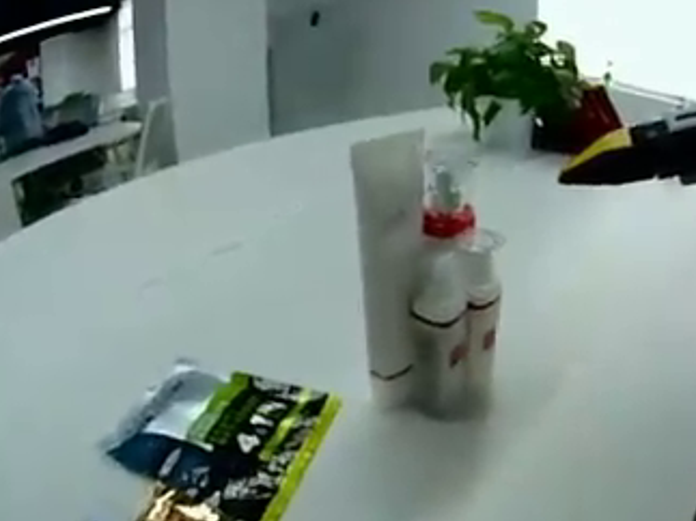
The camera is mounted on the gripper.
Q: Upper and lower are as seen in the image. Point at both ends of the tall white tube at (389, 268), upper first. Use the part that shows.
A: (389, 130) and (391, 407)
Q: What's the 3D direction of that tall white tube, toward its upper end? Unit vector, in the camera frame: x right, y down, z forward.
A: [-0.05, -0.92, -0.39]
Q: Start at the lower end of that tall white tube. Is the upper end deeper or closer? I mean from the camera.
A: closer
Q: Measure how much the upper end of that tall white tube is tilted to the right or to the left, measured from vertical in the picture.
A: 0°
